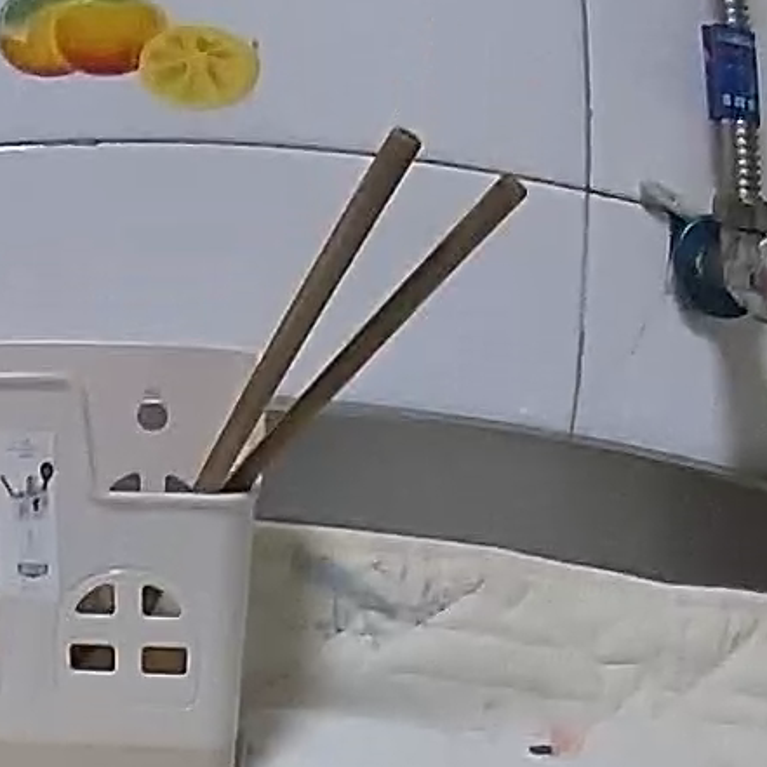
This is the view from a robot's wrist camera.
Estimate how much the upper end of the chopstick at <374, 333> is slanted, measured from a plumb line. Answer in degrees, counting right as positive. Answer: 37
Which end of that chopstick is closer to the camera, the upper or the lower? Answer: the upper end
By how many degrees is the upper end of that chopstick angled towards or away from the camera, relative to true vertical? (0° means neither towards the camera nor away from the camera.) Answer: towards the camera by 18°
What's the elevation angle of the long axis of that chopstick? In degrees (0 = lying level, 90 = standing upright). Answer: 51°
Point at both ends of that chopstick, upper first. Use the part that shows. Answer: <520, 180> and <228, 491>
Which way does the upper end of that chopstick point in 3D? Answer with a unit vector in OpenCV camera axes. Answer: (0.65, -0.68, -0.35)
